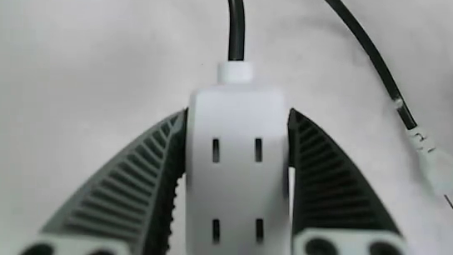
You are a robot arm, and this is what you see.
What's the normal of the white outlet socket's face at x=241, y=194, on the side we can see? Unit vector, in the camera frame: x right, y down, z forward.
(-0.10, 0.01, -0.99)

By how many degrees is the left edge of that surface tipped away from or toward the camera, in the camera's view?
away from the camera by 4 degrees

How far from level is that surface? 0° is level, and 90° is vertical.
27 degrees

